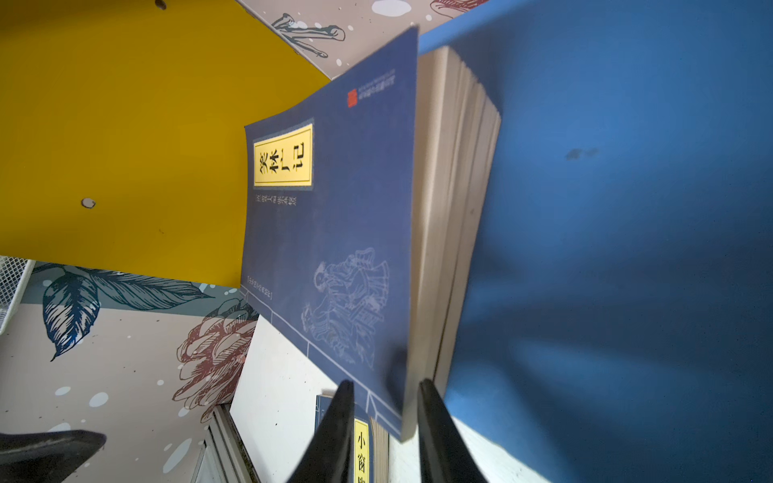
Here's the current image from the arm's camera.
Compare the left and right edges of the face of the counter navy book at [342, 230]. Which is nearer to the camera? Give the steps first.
Normal (right, down, forward): [-0.74, 0.03, -0.68]
Result: the right edge
